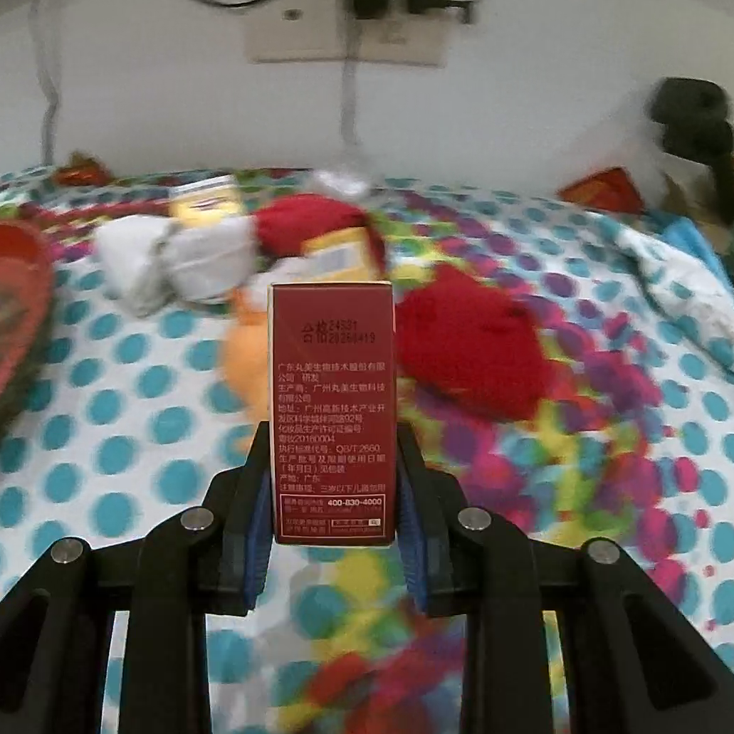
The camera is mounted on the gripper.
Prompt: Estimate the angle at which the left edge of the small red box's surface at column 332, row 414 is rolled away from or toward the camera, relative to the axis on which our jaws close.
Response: 1° away

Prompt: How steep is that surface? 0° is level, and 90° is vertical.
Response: 40°

